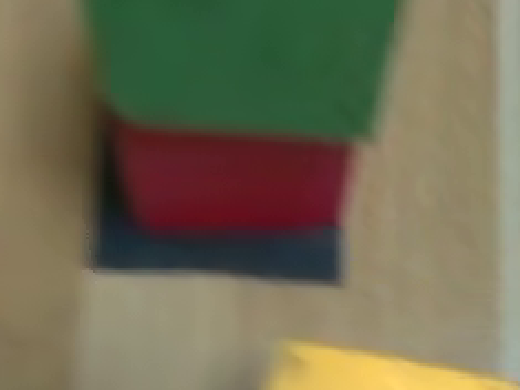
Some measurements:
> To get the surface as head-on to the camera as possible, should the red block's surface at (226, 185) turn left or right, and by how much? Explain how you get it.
Normal (right, down, forward): [0.03, 0.81, -0.58]
Result: turn it 1 degree left
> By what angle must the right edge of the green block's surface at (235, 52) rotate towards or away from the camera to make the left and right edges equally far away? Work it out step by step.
Normal (right, down, forward): [-0.01, 0.82, -0.57]
Result: turn it 2 degrees away from the camera
